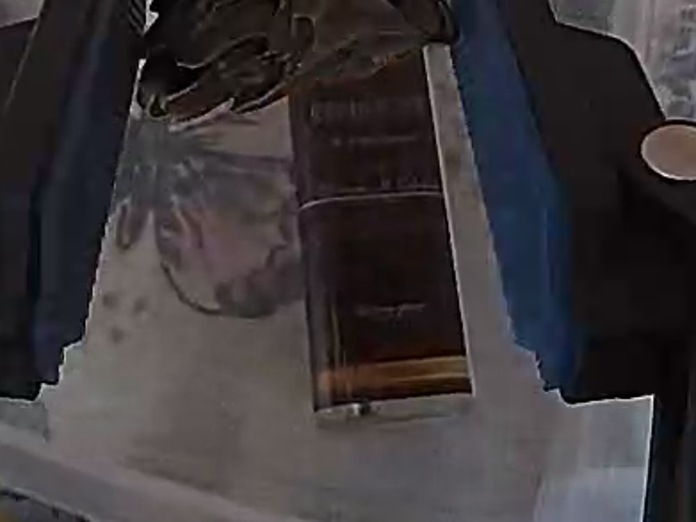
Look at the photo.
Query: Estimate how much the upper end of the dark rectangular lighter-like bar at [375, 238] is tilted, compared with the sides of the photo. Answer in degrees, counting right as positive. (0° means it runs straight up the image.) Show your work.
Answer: Ends: upper [352, 64]; lower [398, 410]
Result: -8
